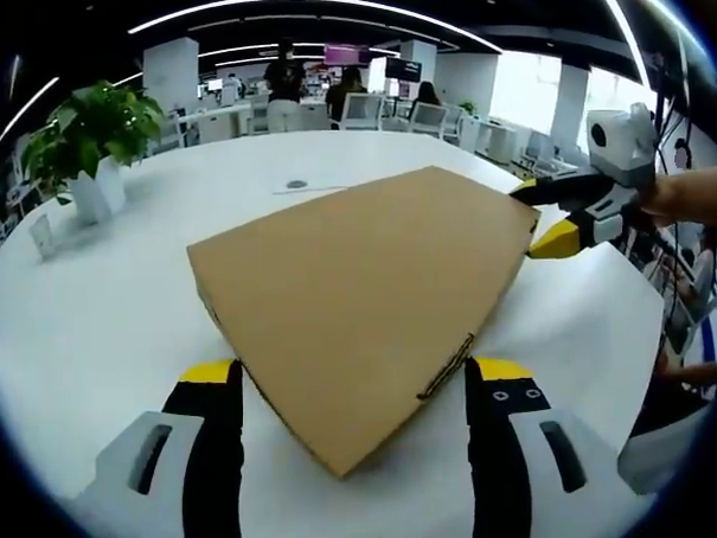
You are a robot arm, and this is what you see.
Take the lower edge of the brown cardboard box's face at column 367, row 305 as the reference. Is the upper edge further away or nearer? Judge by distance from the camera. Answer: Further away.
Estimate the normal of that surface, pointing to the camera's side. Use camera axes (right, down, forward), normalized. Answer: x=0.04, y=-0.74, z=-0.67
